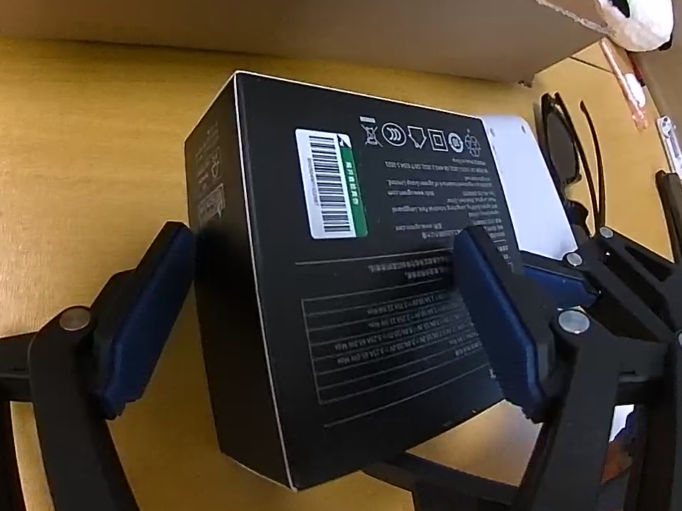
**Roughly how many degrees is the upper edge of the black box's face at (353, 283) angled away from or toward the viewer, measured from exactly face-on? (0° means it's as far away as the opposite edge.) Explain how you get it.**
Normal (right, down, forward): x=0.55, y=-0.16, z=-0.82
Result: away by 8°

